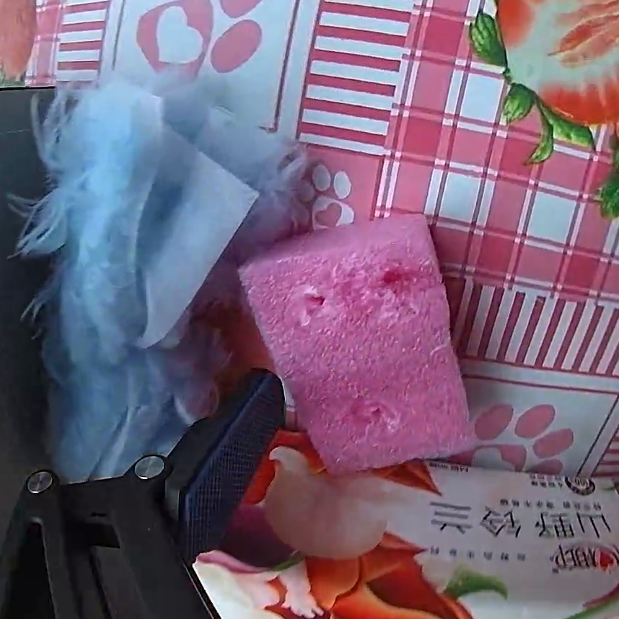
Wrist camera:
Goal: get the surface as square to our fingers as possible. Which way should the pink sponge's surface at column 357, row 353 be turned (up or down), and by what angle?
Turn it up by 5 deg
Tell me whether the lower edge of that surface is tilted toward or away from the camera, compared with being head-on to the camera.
Away
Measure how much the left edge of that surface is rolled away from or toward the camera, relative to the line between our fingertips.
Toward by 6 deg
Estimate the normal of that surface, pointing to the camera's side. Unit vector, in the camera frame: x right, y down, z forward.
[-0.18, 0.46, -0.87]
